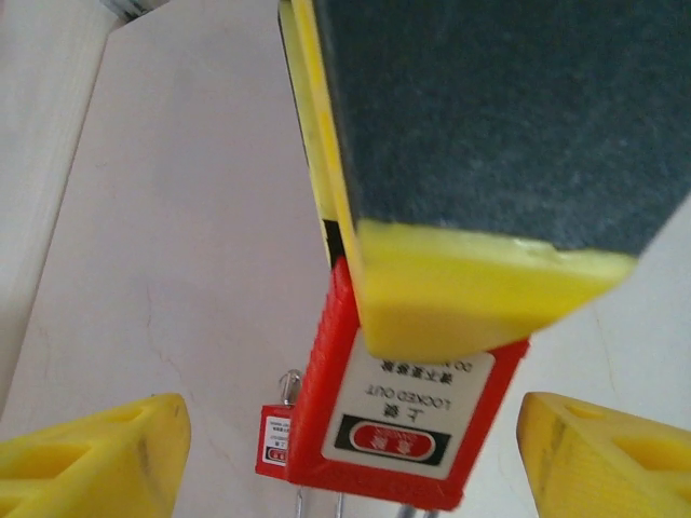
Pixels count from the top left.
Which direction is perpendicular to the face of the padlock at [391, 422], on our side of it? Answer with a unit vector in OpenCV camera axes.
[0.05, 0.29, -0.96]
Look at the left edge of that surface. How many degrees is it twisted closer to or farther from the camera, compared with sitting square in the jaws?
3 deg closer
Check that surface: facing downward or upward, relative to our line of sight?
down
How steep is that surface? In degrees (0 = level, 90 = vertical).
46 deg
